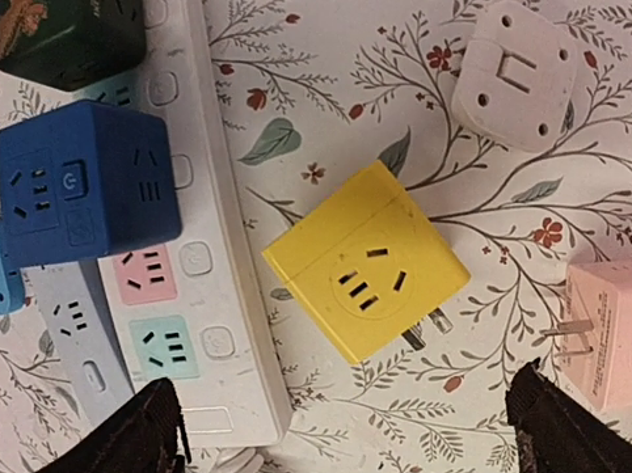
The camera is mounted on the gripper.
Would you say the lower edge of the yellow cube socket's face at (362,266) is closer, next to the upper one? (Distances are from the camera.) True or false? False.
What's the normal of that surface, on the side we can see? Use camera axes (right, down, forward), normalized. (-0.16, 0.10, -0.98)
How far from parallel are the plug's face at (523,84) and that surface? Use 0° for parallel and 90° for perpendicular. 18 degrees.
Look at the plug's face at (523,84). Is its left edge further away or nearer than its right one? Nearer.
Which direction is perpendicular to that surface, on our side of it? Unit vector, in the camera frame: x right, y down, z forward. (0.14, 0.21, -0.97)
